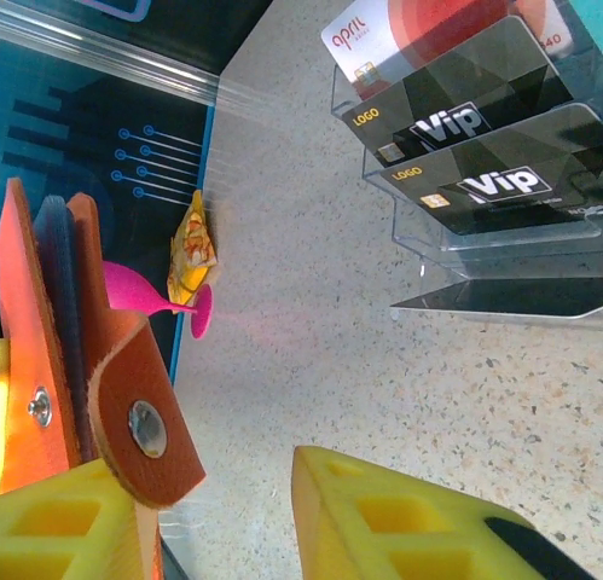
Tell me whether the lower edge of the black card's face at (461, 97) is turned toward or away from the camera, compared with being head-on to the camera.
Away from the camera

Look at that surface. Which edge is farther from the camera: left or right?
The left edge

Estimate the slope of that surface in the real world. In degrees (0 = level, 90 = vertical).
60 deg

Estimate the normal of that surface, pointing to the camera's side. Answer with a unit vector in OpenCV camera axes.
(-0.57, 0.76, -0.33)

